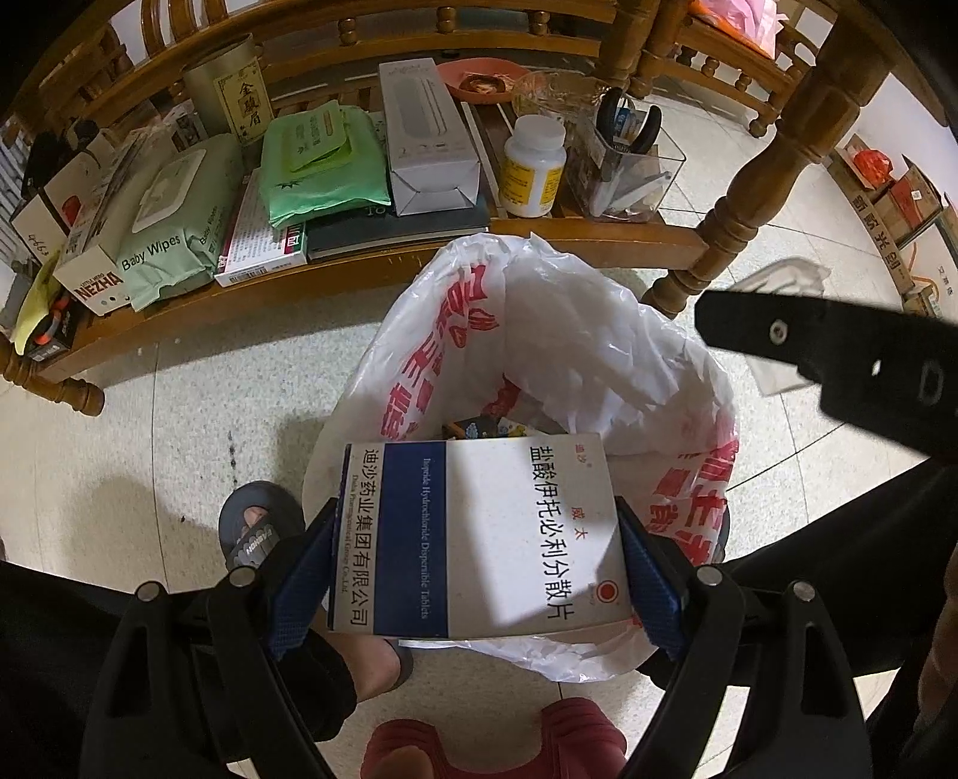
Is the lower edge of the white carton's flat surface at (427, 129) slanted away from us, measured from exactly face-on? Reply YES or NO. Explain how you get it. Normal (right, down, forward): [0.08, -0.31, -0.95]
Result: NO
